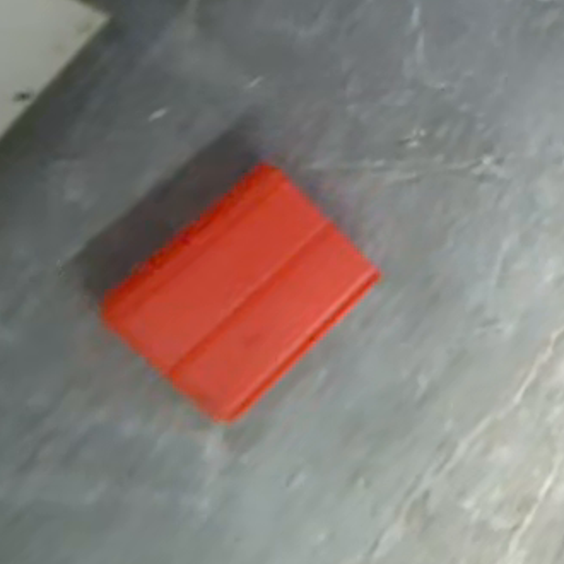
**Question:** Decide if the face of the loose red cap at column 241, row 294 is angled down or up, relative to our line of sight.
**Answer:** down

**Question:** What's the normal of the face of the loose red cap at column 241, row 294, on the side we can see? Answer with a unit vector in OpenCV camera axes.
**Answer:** x=0.17, y=0.22, z=-0.96

